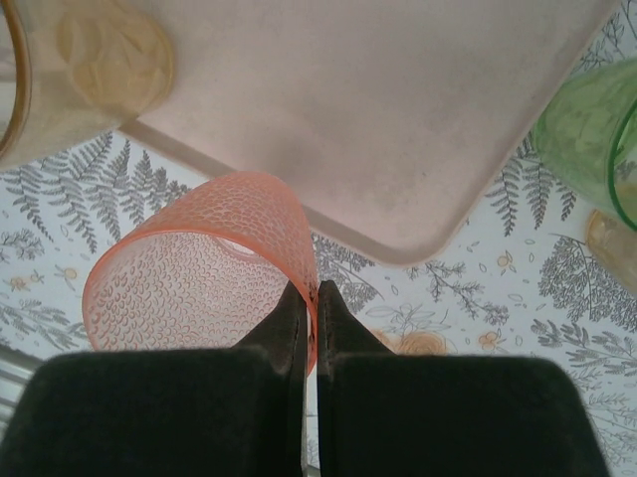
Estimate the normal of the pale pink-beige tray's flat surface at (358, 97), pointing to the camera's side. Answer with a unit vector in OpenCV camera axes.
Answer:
(-0.03, 0.36, -0.93)
